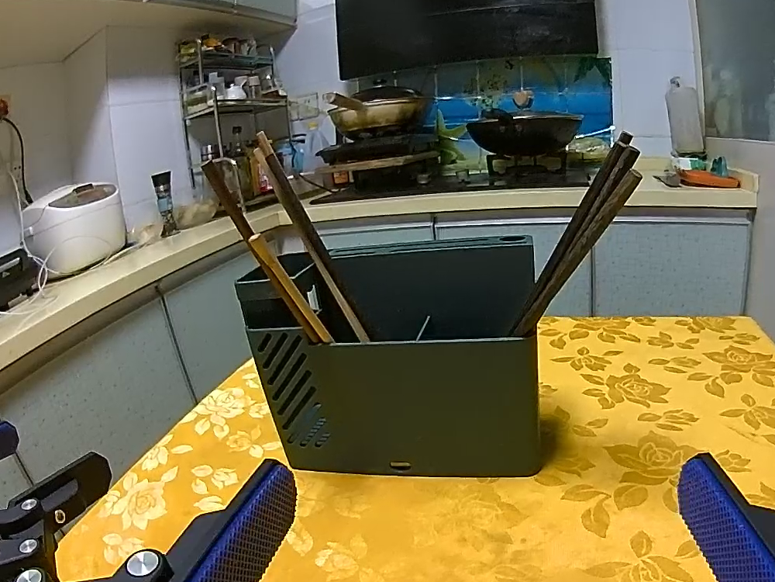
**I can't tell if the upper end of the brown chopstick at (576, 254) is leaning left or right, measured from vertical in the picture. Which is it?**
right

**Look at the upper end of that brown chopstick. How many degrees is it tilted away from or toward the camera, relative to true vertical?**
toward the camera by 18°

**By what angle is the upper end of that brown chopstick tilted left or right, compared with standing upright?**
right by 33°

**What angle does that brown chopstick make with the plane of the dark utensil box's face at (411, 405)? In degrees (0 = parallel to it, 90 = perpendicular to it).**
16°

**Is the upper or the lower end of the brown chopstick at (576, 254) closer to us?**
the upper end

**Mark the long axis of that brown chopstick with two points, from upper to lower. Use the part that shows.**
(635, 171) and (516, 337)

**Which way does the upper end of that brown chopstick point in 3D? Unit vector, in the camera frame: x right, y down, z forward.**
x=0.29, y=-0.69, z=-0.66

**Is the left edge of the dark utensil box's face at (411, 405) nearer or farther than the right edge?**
farther

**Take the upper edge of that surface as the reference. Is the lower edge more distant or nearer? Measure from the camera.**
more distant

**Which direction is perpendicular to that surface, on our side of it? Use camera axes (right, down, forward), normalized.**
x=-0.28, y=0.34, z=-0.90

